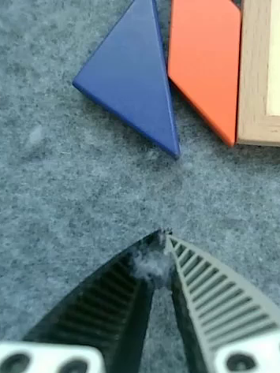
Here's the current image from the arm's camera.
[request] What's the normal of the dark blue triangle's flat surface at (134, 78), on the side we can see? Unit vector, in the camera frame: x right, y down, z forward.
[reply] [-0.14, -0.10, -0.99]
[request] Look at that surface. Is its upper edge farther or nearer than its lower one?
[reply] Farther
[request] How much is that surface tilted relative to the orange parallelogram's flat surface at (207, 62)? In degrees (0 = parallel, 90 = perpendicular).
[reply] 1 degree
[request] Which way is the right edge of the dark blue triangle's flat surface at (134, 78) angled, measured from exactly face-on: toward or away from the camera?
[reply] Toward
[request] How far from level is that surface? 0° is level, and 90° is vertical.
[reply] 2 degrees
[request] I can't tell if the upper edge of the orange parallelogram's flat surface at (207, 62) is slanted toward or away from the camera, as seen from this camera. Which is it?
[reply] Away
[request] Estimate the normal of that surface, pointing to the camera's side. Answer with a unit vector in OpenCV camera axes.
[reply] [-0.13, -0.07, -0.99]
